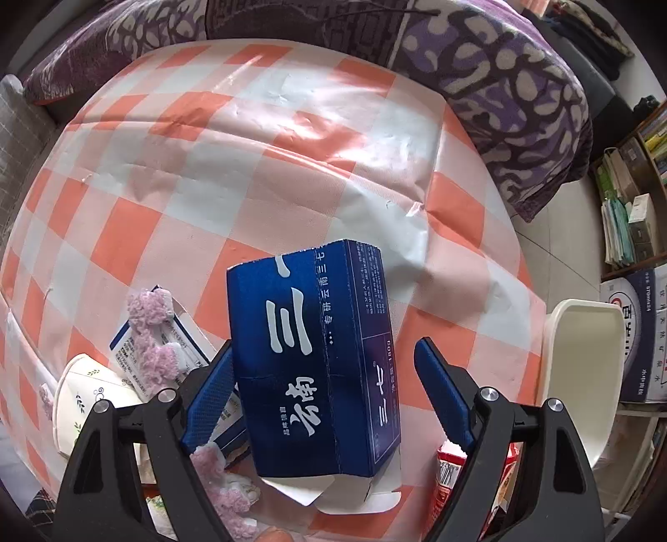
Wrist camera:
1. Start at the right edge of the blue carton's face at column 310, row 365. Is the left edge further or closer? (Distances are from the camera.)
Further.
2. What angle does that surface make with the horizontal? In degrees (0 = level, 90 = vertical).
21 deg.
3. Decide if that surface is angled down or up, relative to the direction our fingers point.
Up.
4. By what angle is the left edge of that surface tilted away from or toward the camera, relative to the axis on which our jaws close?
13 deg away from the camera.
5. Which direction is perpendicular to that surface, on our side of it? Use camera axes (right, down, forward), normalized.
[-0.20, -0.18, -0.96]
